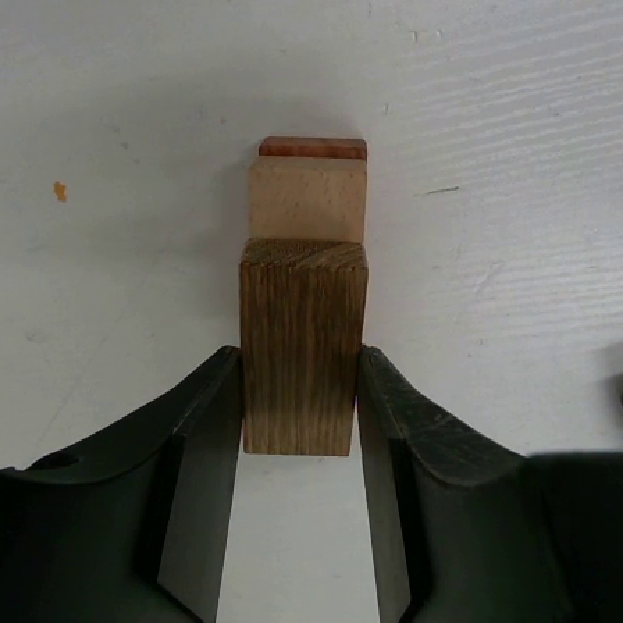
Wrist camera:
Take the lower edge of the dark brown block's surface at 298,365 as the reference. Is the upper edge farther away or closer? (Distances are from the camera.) closer
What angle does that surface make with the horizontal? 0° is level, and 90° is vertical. 2 degrees
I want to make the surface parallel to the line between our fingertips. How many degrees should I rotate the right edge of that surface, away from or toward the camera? turn it away from the camera by 2 degrees
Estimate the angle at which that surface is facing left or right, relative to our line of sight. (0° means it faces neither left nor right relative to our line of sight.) left by 5 degrees
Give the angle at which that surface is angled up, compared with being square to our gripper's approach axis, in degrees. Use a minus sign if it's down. 26
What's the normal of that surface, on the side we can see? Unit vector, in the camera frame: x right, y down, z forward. x=-0.05, y=0.45, z=-0.89
